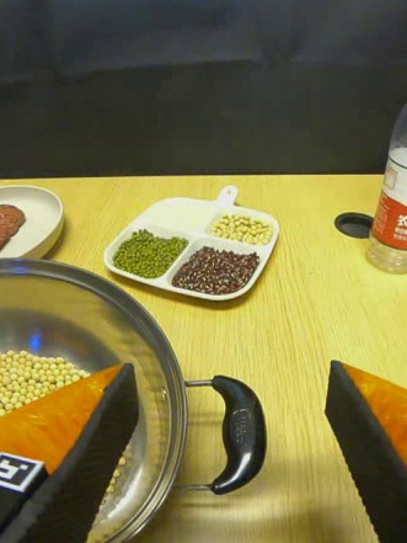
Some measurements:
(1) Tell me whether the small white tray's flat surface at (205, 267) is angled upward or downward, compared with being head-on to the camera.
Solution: Up
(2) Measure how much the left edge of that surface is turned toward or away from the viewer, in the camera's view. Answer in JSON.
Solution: {"direction": "away", "degrees": 4}
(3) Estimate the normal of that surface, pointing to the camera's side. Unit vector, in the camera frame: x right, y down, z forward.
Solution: [-0.05, -0.73, -0.68]
